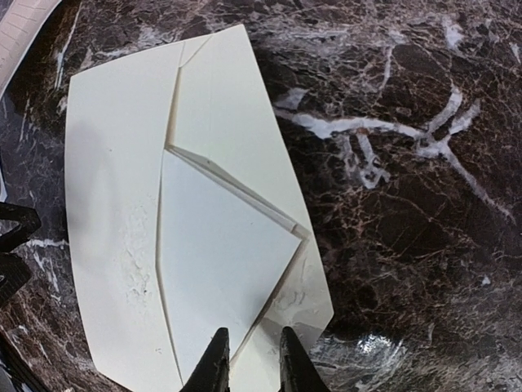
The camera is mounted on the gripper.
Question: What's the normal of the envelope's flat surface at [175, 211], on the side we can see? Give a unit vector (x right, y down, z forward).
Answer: (-0.34, 0.07, -0.94)

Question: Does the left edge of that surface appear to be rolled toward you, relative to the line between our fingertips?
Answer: no

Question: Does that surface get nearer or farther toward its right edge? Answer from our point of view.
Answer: nearer

